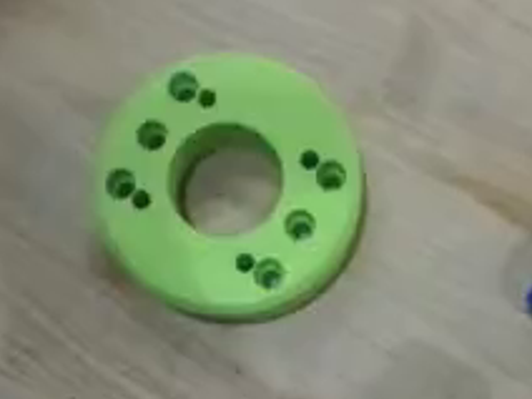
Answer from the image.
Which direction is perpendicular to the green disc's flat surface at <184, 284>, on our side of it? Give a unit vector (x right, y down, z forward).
[-0.10, -0.30, -0.95]
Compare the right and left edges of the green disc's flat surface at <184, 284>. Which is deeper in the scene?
Left
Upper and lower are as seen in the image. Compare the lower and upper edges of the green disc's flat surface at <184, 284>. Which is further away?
Upper
